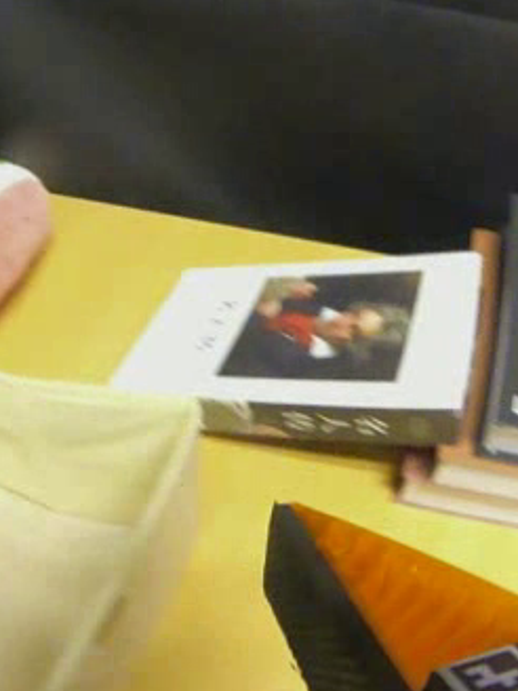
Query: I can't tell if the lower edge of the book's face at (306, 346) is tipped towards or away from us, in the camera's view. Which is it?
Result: Towards.
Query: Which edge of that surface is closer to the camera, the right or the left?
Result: The right edge.
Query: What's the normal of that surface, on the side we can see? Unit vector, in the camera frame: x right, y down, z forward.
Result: x=-0.29, y=-0.72, z=-0.63
